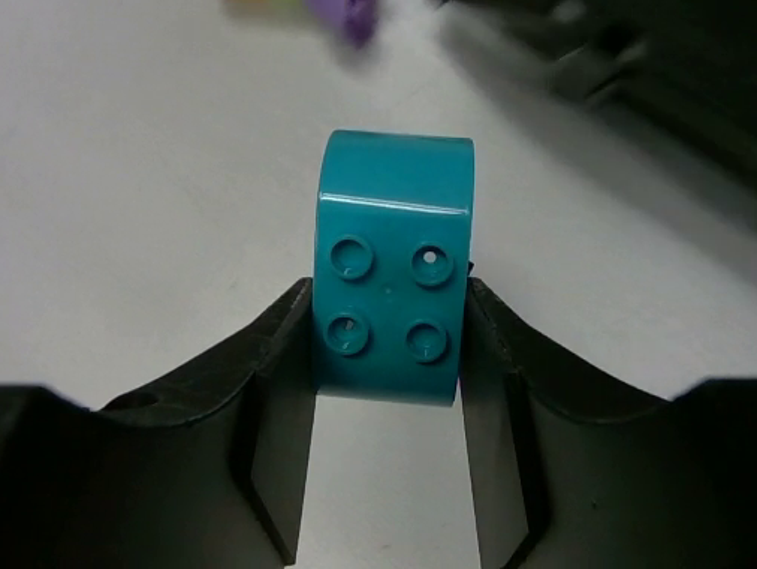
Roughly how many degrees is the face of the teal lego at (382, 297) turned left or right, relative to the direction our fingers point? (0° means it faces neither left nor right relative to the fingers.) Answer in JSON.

{"direction": "left", "degrees": 6}

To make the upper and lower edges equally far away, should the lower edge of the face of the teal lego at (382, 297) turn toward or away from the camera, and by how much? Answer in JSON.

{"turn": "toward", "degrees": 17}

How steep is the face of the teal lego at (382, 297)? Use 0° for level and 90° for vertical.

7 degrees

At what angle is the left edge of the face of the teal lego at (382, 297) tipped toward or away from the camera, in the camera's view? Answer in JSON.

{"direction": "away", "degrees": 6}

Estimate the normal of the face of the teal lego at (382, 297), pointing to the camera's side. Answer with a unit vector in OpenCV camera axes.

(-0.11, 0.28, -0.95)

